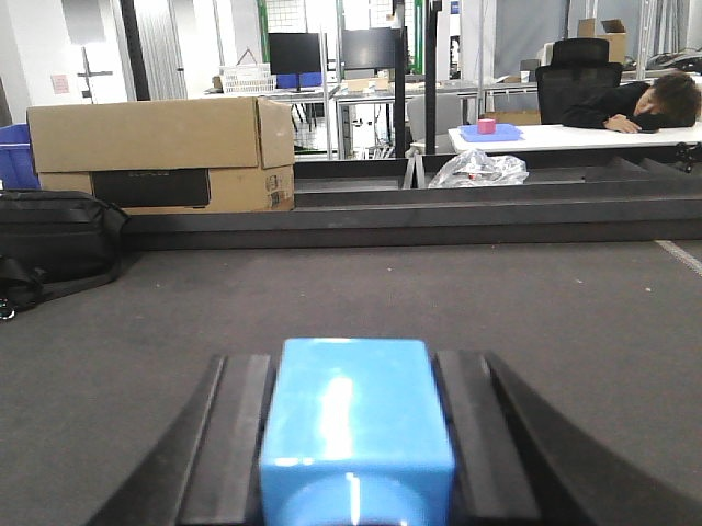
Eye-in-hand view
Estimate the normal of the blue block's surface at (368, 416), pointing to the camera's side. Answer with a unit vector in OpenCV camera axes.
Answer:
x=0.00, y=-0.92, z=-0.39
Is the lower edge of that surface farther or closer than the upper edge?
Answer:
closer
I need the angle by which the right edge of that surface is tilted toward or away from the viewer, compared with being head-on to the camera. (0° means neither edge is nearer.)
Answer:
2° away
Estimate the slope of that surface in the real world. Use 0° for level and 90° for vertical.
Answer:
4°
